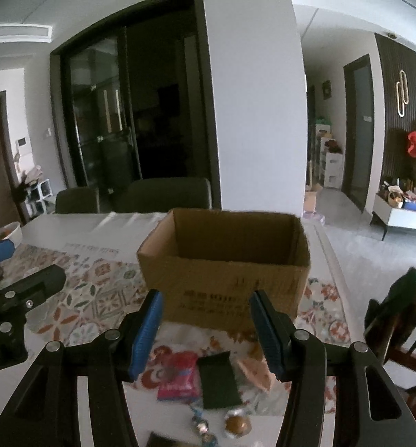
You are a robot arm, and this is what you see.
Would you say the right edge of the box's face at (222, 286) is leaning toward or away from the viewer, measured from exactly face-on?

Toward the viewer.

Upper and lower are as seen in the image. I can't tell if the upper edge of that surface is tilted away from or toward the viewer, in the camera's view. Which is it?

Toward the viewer.

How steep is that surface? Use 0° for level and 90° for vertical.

89°.

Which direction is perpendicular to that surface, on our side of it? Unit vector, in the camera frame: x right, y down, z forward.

x=-0.25, y=0.48, z=-0.84

